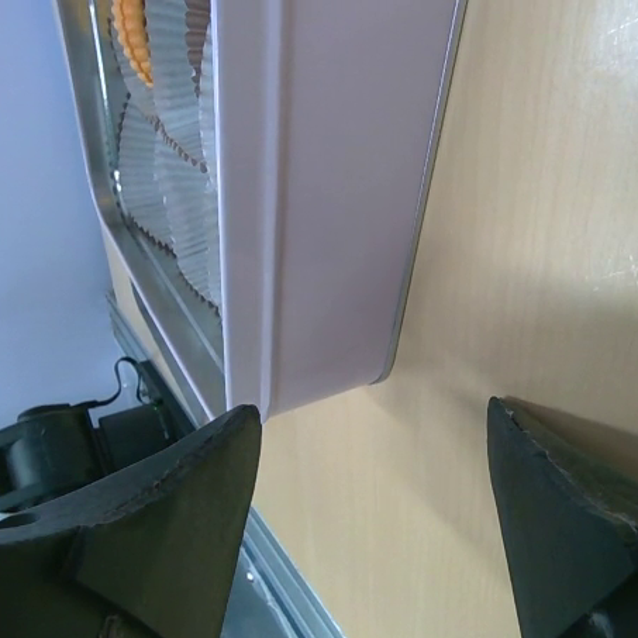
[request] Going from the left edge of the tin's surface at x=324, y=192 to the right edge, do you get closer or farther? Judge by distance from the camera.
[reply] farther
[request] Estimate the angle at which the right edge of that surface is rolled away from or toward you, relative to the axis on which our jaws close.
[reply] 37 degrees away
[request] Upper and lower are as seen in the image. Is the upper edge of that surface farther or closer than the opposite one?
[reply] closer
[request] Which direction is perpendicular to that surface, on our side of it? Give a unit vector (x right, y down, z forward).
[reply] x=0.52, y=0.52, z=-0.68
